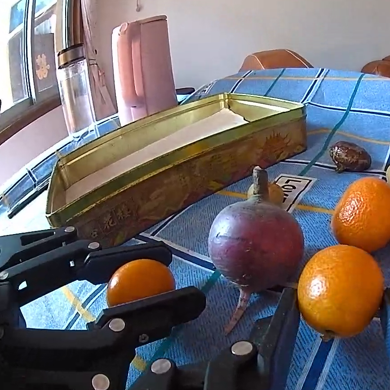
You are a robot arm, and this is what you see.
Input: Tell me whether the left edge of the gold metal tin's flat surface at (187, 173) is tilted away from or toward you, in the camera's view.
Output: Toward
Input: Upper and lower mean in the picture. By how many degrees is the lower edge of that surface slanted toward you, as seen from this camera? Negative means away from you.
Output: -18
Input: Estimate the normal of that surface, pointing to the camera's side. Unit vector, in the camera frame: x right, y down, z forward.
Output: (0.43, 0.34, -0.84)
